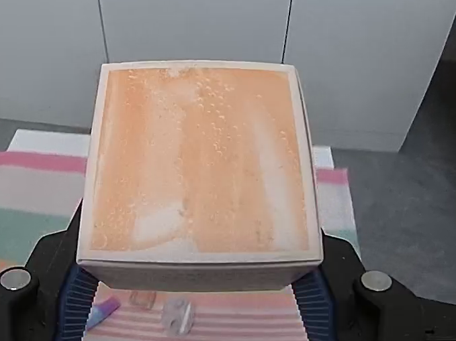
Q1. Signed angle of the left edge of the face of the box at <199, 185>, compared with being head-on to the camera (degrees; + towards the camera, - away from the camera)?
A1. 2

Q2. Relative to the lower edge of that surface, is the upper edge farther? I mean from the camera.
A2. Yes.

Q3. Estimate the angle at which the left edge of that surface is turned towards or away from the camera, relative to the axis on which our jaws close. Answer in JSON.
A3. {"direction": "towards", "degrees": 1}

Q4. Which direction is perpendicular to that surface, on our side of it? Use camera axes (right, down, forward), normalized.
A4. x=0.10, y=-0.37, z=-0.93

